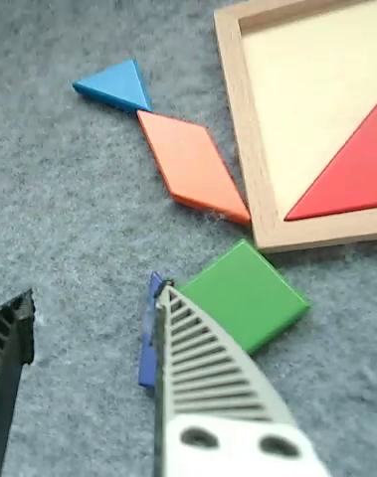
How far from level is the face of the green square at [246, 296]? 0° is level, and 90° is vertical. 2°
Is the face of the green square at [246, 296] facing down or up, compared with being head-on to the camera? up
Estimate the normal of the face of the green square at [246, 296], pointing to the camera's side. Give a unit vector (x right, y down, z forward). (-0.10, -0.33, -0.94)
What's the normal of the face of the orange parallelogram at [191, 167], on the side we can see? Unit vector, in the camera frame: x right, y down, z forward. (-0.07, -0.33, -0.94)
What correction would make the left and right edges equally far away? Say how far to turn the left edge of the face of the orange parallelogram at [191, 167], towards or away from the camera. turn it towards the camera by 5°
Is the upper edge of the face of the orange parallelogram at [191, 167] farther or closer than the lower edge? farther
